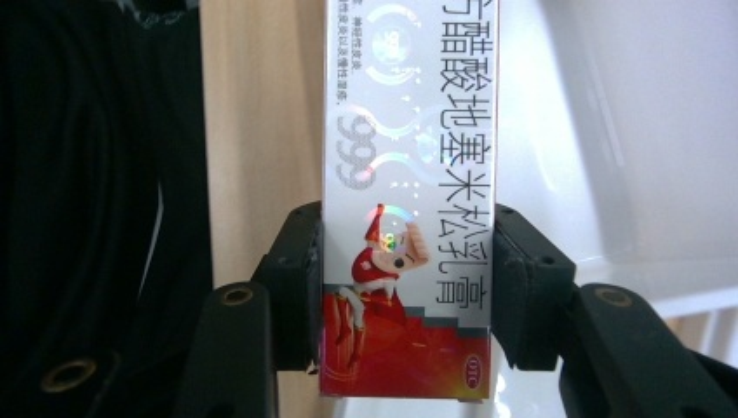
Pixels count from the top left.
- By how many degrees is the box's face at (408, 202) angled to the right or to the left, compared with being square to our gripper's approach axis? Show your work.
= Normal (right, down, forward): x=-0.05, y=-0.02, z=-1.00
Fingers: x=-0.01, y=-0.31, z=0.95
Result: To the left by 3 deg
